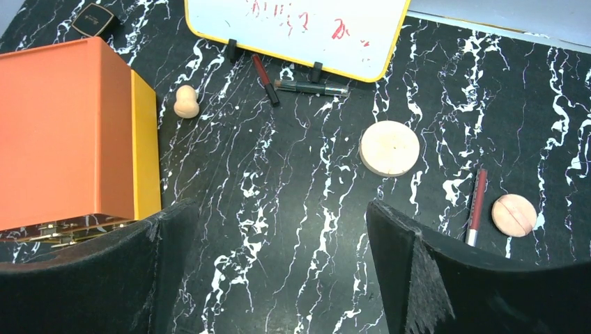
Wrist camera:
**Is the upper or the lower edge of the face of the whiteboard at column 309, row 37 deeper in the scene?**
lower

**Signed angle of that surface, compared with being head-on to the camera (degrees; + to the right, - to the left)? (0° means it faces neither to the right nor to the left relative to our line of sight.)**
-17

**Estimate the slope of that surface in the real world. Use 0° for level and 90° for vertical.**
51°

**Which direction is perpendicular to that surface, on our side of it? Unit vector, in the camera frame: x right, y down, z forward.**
[-0.33, 0.53, -0.78]

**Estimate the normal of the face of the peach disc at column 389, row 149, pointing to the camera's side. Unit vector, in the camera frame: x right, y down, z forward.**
[-0.08, -0.27, -0.96]

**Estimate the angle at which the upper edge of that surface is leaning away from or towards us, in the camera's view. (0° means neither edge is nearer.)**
away by 19°

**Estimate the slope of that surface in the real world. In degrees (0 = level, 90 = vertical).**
1°

